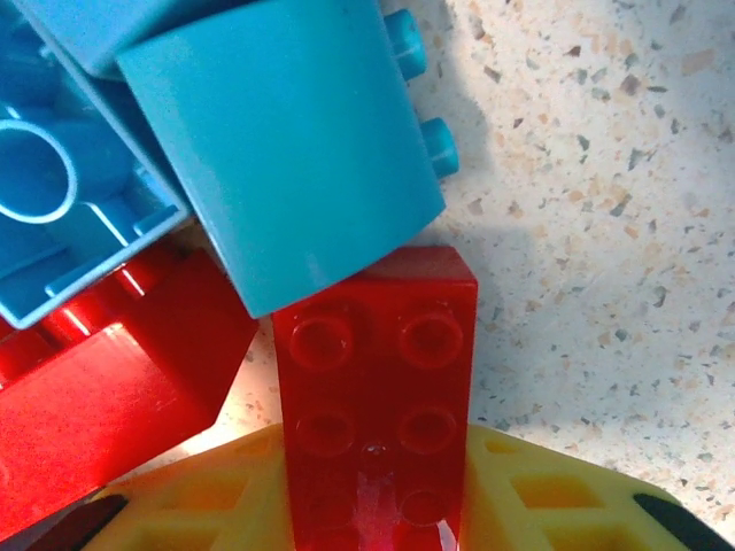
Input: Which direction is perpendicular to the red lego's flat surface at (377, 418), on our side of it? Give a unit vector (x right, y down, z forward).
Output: x=0.01, y=0.27, z=-0.96
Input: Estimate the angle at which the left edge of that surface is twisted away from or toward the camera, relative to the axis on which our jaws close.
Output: 1° toward
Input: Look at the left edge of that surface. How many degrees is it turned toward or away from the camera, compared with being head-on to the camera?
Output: 2° toward
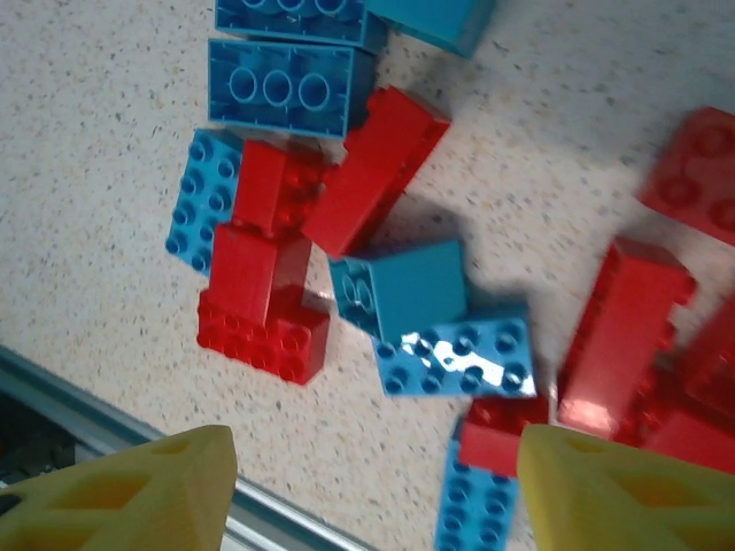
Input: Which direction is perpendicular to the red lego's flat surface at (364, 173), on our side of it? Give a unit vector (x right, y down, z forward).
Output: x=-0.35, y=0.26, z=-0.90
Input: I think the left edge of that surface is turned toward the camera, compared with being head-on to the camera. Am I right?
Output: No
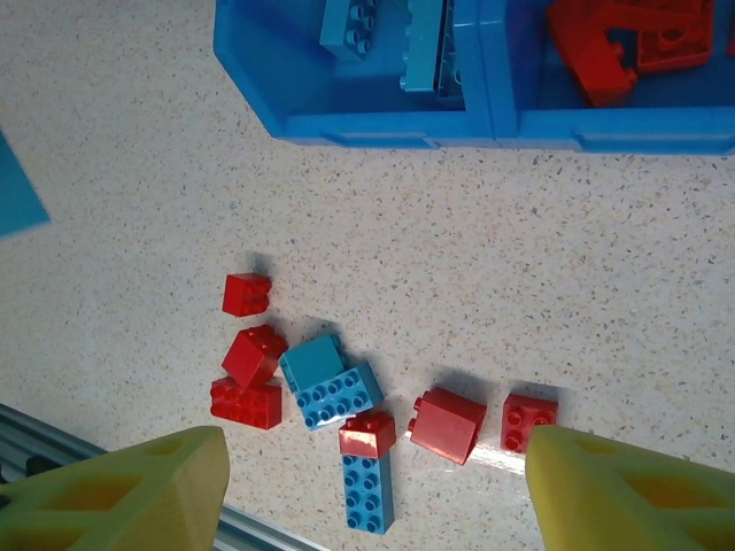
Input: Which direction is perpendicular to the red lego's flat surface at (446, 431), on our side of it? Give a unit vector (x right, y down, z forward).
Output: x=-0.45, y=0.04, z=-0.89
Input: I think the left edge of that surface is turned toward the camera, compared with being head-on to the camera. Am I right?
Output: No
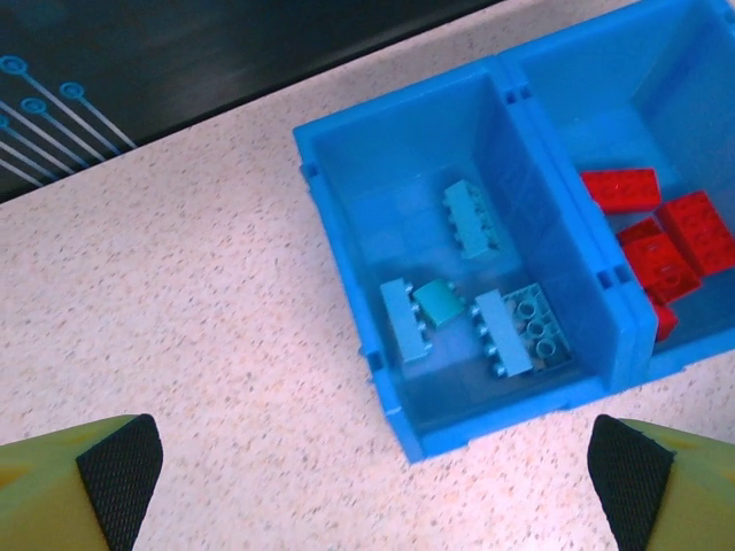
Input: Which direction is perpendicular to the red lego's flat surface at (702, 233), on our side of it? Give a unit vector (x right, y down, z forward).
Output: x=-0.18, y=-0.25, z=-0.95
